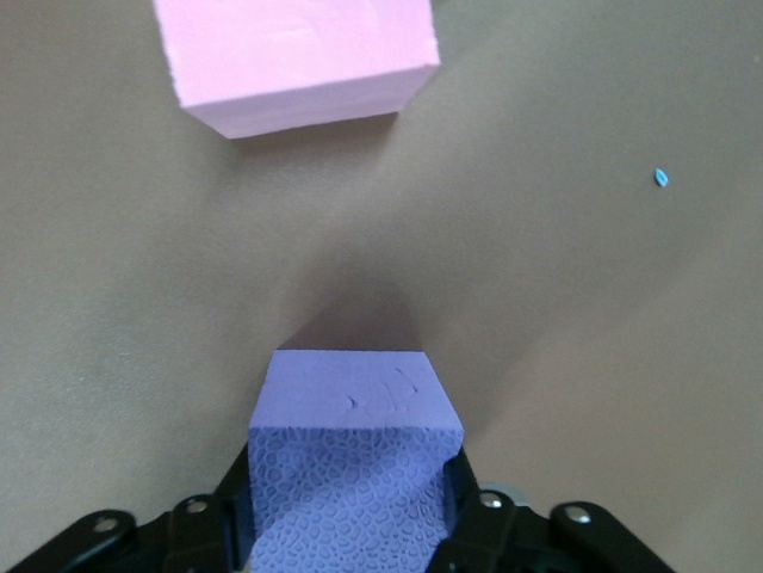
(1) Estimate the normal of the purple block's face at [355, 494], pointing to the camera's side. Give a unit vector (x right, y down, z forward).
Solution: (0.13, 0.11, -0.98)
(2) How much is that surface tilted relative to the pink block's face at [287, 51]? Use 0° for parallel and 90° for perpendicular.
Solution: 6°
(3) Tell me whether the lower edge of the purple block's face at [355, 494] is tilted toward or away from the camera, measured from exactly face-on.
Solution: away
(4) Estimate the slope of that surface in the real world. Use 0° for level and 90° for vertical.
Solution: 5°
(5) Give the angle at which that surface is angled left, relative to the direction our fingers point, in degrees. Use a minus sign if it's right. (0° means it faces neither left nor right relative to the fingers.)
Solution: -7
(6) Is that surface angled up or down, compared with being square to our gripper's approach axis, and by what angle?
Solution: 0°
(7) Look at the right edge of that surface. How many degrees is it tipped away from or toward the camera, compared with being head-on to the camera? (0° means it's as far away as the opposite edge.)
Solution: away by 6°
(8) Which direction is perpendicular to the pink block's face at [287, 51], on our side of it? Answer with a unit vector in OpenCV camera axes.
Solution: (0.12, 0.21, -0.97)
